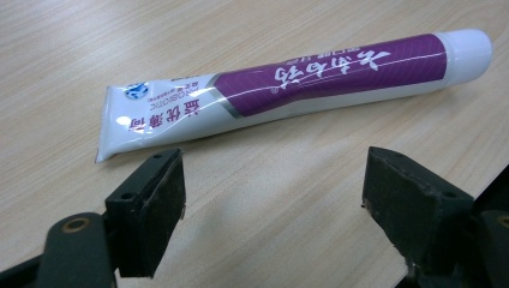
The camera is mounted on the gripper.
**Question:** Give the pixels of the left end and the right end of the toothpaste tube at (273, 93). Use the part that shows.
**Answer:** (87, 130) and (491, 50)

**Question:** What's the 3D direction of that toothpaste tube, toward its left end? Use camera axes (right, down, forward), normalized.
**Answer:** [-0.98, 0.18, 0.07]

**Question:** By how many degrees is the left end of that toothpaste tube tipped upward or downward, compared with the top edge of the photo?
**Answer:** 11° down.

